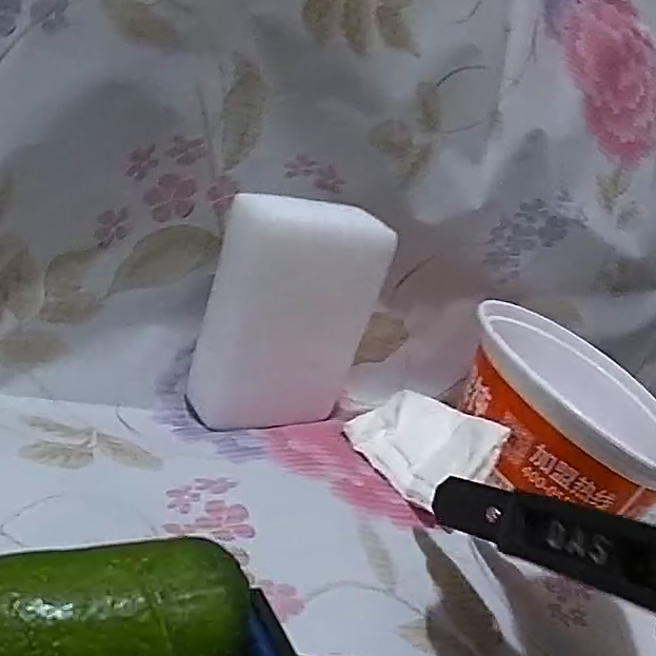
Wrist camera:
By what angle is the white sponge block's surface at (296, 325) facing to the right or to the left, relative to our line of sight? to the right by 34°
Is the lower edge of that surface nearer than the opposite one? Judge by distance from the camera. no
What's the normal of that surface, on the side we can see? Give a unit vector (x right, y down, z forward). x=0.53, y=0.44, z=-0.72
